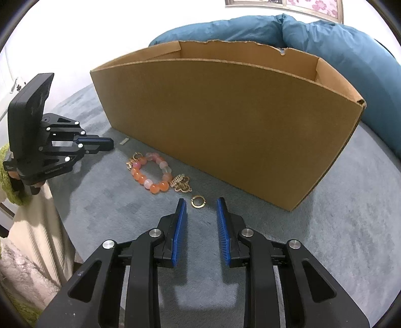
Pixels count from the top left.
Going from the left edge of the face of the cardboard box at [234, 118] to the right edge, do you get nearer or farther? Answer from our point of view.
Nearer

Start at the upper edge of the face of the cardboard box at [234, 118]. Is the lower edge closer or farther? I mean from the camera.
Farther

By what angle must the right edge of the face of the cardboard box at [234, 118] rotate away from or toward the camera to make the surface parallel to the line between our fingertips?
Turn it 32 degrees away from the camera

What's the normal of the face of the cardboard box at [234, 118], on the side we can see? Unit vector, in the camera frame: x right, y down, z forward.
(-0.54, 0.69, -0.48)

